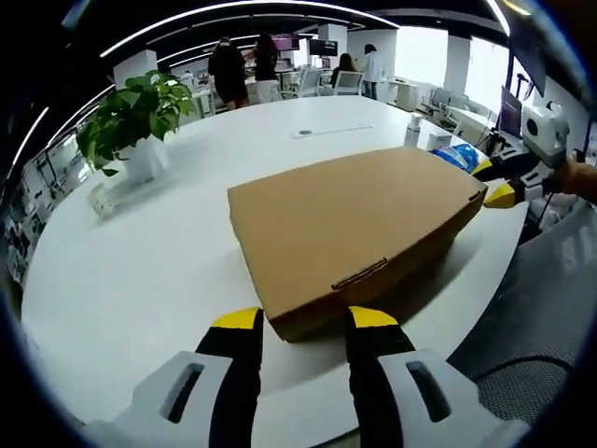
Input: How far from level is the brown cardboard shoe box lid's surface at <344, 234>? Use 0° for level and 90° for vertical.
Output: 4°
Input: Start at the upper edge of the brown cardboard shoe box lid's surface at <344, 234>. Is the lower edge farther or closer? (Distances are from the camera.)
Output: closer
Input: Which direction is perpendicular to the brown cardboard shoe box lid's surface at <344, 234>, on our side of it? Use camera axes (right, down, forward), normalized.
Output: [-0.09, -0.73, -0.67]
